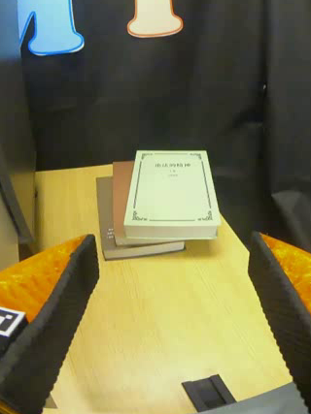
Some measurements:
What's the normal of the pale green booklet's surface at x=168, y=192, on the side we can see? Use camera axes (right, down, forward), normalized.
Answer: (-0.09, -0.68, -0.73)
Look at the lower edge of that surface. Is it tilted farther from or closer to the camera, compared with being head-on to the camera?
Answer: closer
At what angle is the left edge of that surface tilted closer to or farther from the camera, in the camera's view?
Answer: 5° farther
